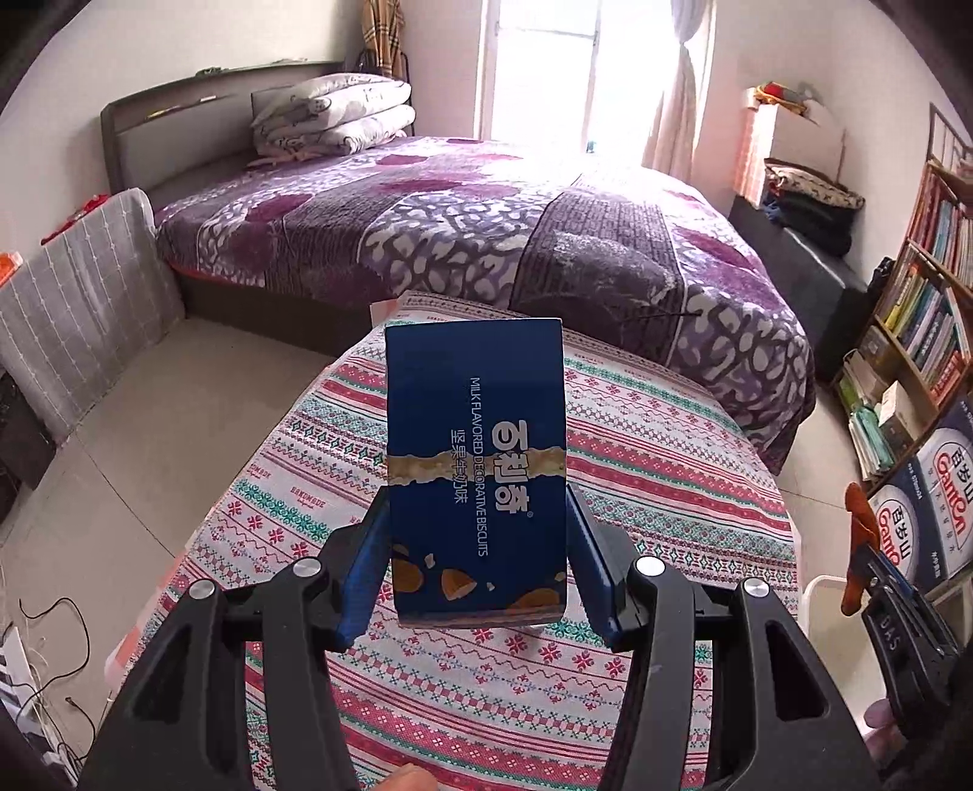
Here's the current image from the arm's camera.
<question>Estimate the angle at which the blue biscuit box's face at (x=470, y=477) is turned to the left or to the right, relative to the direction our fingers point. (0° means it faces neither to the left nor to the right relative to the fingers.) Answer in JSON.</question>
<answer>{"direction": "left", "degrees": 1}</answer>
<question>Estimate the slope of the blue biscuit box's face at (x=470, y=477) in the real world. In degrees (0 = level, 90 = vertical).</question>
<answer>40°.</answer>
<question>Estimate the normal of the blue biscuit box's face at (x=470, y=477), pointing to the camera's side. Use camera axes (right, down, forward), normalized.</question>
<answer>(0.02, -0.06, -1.00)</answer>
